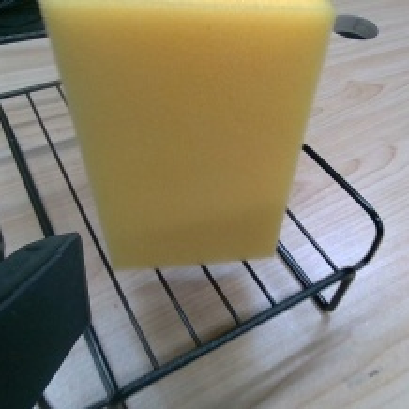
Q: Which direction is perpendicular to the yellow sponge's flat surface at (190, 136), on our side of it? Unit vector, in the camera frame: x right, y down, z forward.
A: (0.06, 0.69, -0.73)
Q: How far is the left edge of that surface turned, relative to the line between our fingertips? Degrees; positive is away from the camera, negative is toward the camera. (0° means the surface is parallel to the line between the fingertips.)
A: -7
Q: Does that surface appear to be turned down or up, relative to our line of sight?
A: Down.
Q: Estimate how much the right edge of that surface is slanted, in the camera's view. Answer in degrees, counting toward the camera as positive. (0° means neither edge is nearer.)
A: -2
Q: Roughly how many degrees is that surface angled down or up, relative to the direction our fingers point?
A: 29 degrees down.
